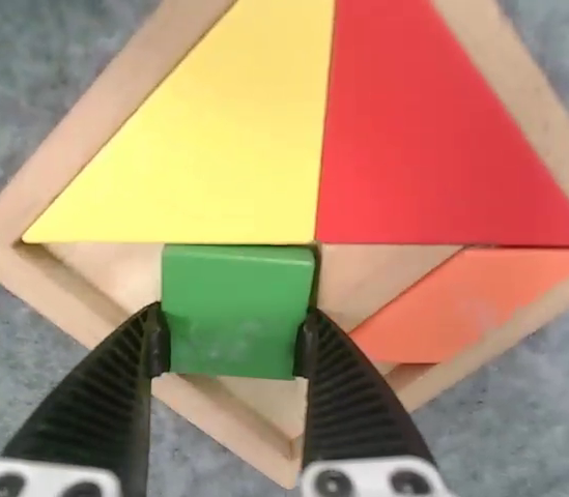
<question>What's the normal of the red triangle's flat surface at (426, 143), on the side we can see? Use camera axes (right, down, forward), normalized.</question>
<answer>[0.16, 0.38, -0.91]</answer>
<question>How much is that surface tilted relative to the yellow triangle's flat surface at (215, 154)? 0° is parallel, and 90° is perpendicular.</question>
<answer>2°.</answer>
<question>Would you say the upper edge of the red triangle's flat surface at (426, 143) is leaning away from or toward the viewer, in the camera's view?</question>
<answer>Toward the viewer.</answer>
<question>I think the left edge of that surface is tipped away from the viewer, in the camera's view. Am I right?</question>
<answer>No.</answer>
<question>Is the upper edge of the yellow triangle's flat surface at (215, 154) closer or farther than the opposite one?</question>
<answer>Closer.</answer>
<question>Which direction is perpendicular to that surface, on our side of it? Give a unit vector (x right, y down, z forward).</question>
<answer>[0.12, 0.39, -0.91]</answer>
